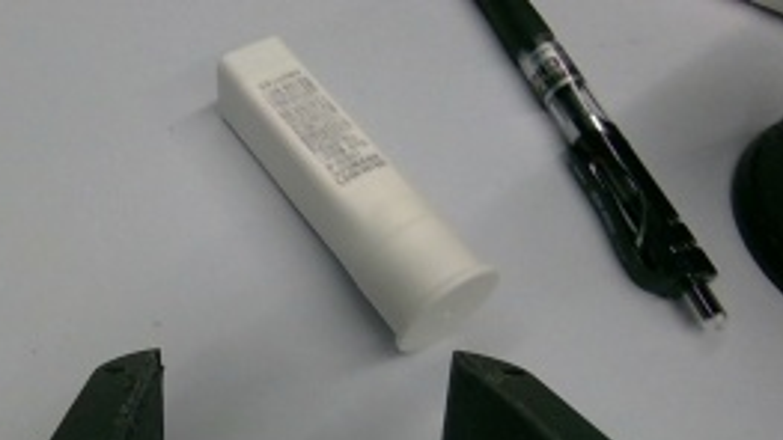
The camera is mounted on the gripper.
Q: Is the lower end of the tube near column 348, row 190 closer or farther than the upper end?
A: Closer.
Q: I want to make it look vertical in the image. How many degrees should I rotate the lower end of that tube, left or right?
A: Turn it 40 degrees left.
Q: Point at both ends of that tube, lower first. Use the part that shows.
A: column 460, row 325 and column 230, row 49
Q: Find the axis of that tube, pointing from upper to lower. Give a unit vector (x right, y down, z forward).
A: (0.58, 0.68, -0.45)
